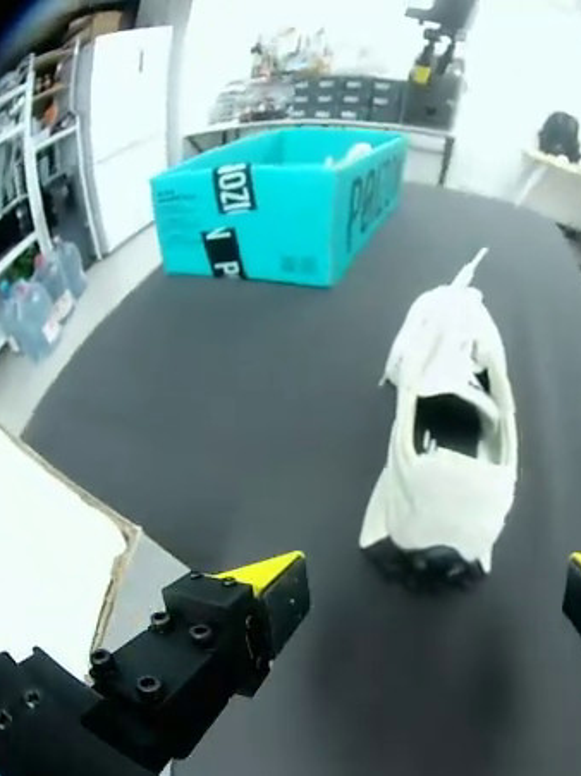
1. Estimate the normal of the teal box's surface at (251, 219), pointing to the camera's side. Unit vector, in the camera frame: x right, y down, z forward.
x=-0.35, y=0.72, z=-0.60
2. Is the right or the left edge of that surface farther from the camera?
the left edge
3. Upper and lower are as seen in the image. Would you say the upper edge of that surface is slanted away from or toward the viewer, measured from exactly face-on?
toward the viewer
